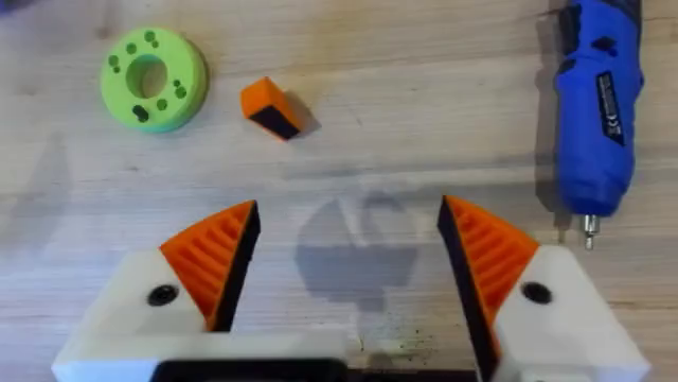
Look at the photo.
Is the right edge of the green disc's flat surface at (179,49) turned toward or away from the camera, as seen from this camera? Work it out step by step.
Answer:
Normal (right, down, forward): (-0.14, -0.04, -0.99)
Result: toward the camera
